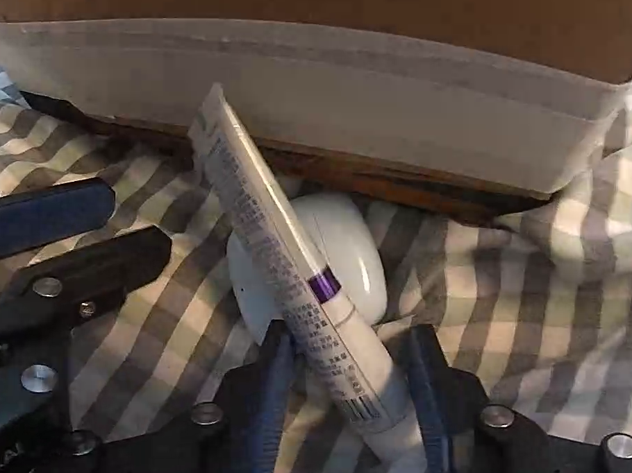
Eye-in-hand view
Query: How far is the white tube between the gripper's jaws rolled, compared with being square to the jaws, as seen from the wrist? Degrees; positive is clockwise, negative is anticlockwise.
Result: -31
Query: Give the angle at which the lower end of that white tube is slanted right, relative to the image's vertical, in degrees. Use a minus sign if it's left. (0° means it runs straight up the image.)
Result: 31
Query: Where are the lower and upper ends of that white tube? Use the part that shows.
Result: (408,451) and (195,95)
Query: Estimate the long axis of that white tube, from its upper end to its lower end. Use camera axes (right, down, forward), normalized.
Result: (0.50, 0.86, 0.03)
